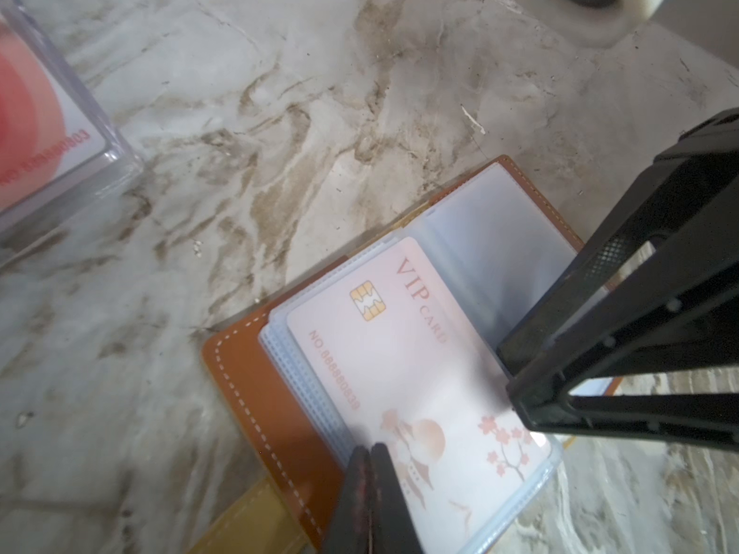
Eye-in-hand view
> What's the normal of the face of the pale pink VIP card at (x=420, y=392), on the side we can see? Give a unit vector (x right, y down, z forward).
(0.17, -0.30, -0.94)
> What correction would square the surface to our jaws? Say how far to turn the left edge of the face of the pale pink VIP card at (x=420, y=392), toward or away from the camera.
turn it away from the camera by 9 degrees
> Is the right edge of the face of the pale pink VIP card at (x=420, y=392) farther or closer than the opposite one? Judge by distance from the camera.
farther
